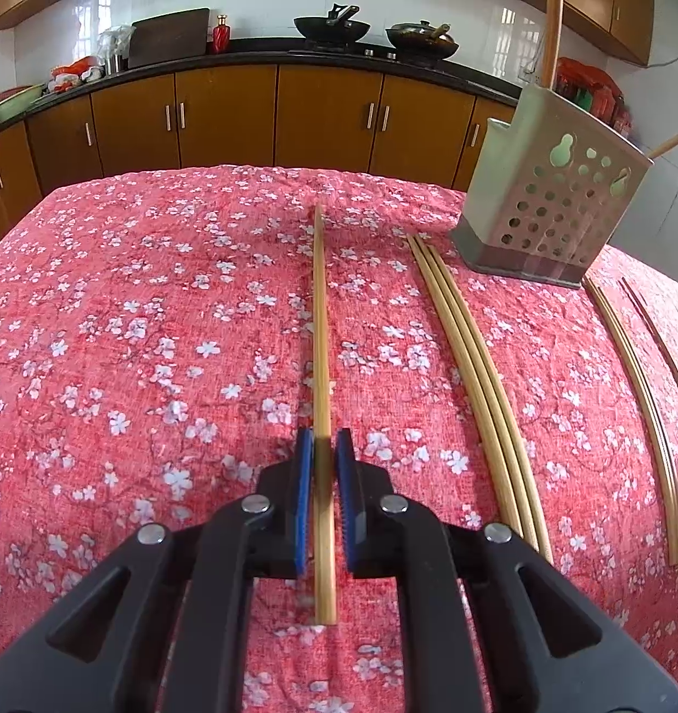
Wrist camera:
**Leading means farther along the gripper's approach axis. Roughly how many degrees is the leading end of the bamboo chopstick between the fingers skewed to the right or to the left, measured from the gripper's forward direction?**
Left by 1°.

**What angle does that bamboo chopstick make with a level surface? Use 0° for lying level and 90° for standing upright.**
1°.

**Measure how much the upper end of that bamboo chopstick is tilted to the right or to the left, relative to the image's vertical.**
Left by 1°.

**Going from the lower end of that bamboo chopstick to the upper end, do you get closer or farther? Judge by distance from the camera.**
Farther.

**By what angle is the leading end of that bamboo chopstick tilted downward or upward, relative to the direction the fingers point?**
Up by 35°.

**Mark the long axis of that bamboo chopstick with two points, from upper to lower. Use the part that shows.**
column 318, row 203 and column 326, row 624

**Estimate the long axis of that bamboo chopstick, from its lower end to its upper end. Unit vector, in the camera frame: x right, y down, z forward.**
[-0.05, -0.77, 0.64]

